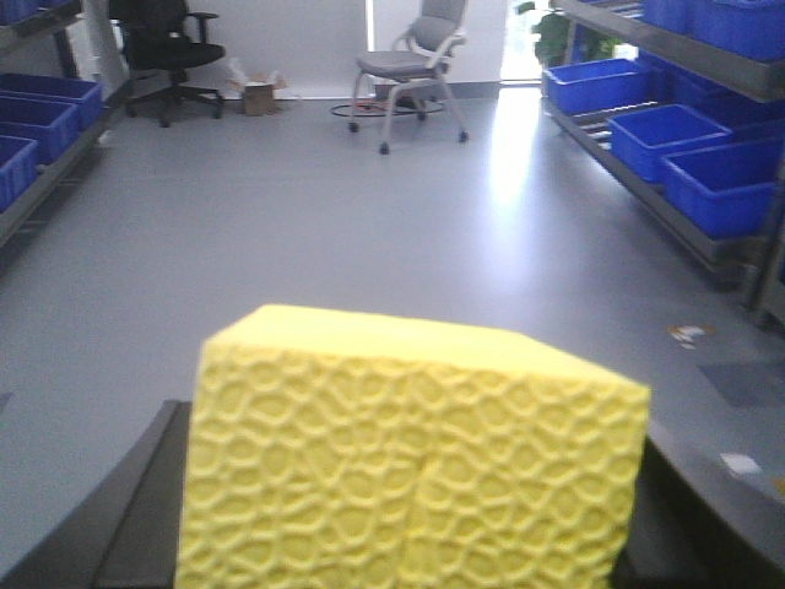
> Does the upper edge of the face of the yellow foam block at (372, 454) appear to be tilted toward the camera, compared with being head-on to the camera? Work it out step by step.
Normal (right, down, forward): (0.09, 0.10, -0.99)
Result: yes
